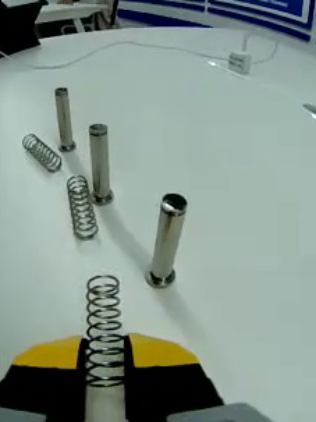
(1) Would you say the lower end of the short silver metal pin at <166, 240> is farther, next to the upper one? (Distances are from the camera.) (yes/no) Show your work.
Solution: Ends: lower <158, 288>; upper <174, 193>
Axis, upper to lower (right, down, forward): (-0.08, 0.72, 0.69)
Result: Yes.
